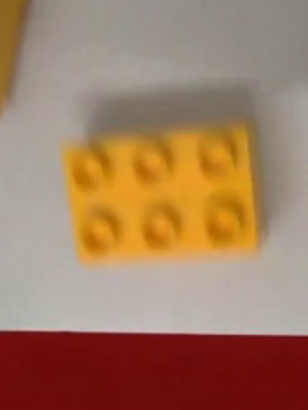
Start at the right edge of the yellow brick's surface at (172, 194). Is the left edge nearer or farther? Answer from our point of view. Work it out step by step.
Normal (right, down, forward): x=-0.25, y=0.14, z=-0.96
Result: Farther
